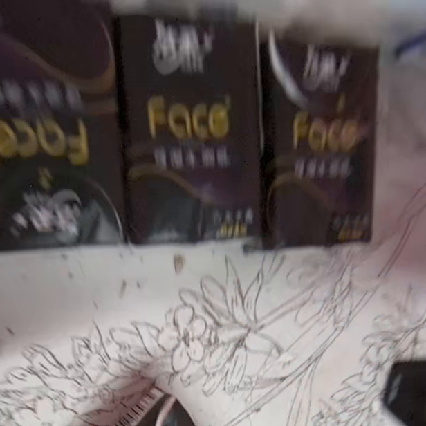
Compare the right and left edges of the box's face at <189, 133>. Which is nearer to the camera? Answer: The left edge.
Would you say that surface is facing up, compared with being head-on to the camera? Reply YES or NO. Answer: YES
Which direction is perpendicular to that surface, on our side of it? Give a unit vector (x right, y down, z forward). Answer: (0.41, -0.14, -0.90)
